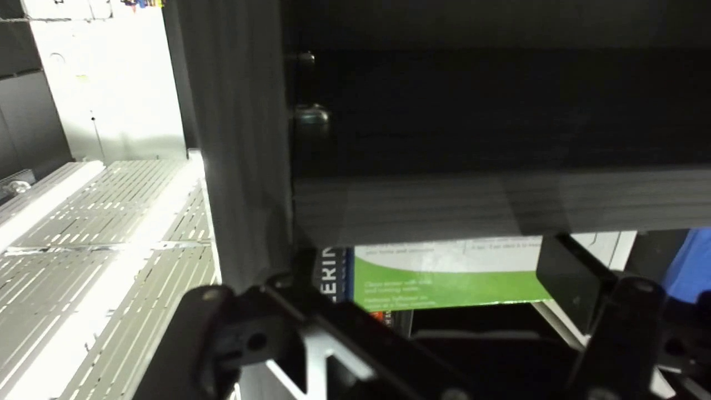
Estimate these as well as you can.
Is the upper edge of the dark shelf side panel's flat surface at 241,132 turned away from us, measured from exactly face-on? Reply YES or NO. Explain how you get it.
Normal (right, down, forward): x=0.11, y=0.46, z=-0.88
Result: NO
